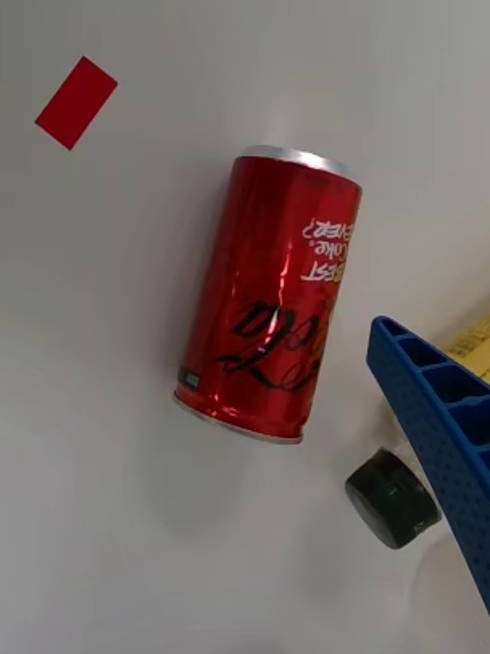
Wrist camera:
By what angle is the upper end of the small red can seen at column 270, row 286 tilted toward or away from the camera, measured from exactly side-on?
0°
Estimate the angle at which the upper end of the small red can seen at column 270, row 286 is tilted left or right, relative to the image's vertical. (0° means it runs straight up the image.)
14° right
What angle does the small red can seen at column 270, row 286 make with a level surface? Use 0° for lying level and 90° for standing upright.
0°
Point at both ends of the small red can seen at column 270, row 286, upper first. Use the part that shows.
column 303, row 151 and column 234, row 428
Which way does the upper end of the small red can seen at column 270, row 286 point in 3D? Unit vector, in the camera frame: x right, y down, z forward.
x=0.27, y=-0.96, z=-0.07
